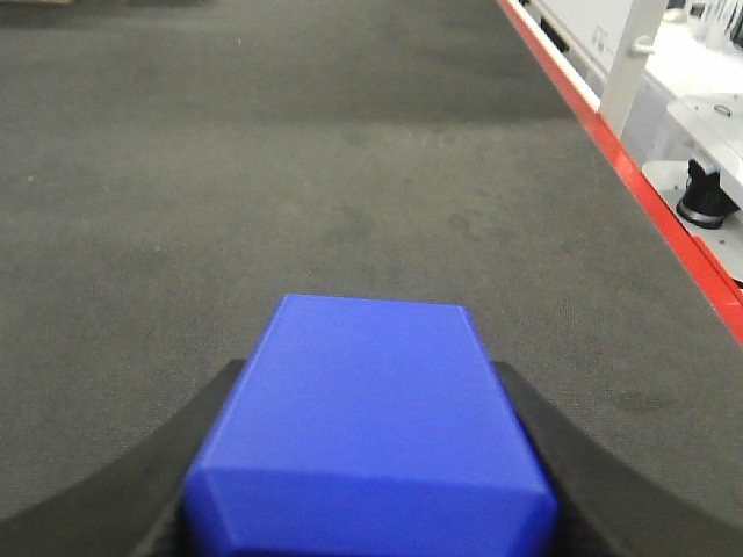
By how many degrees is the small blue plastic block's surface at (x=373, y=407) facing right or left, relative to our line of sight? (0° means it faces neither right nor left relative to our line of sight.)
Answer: 7 degrees right
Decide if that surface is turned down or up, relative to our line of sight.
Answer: Up
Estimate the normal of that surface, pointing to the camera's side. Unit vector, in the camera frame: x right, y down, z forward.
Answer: x=0.07, y=-0.92, z=-0.38
